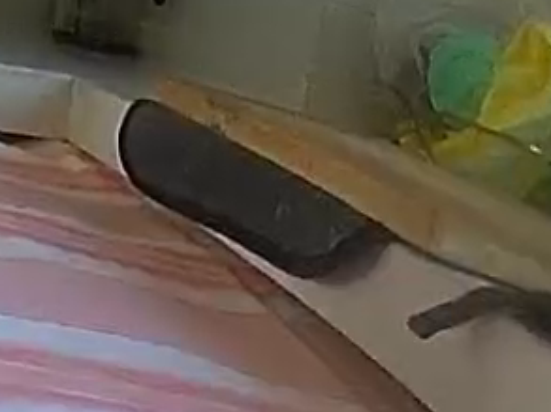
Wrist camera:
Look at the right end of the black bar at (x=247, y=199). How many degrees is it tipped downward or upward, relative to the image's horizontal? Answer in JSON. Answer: {"direction": "down", "degrees": 29}
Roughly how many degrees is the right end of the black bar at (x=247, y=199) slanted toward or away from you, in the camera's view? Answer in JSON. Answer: {"direction": "toward", "degrees": 65}
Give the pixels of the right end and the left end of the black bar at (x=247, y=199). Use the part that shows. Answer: (x=374, y=275) and (x=116, y=131)
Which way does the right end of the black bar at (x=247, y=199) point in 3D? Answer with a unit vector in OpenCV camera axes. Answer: x=0.42, y=0.21, z=-0.88
